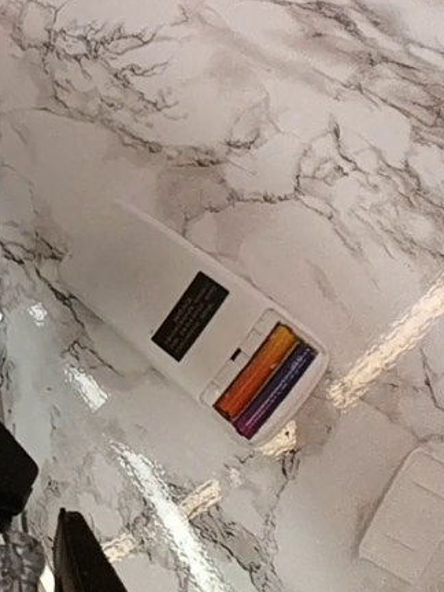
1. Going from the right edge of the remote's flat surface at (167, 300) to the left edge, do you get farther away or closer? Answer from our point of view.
Farther away
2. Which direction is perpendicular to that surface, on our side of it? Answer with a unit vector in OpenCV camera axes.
x=-0.19, y=-0.23, z=-0.95
